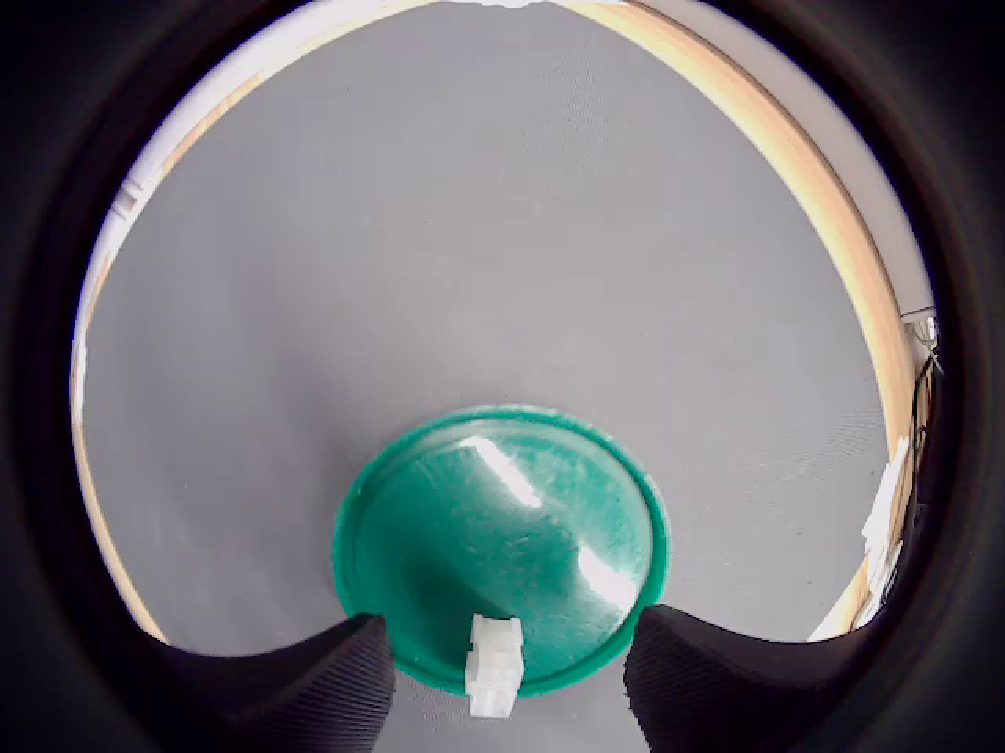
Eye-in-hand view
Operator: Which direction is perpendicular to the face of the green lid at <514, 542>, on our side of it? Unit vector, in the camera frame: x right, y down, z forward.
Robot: x=0.04, y=-0.06, z=-1.00
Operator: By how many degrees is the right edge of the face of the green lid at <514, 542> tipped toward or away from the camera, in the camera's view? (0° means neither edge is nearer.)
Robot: Away by 4 degrees.
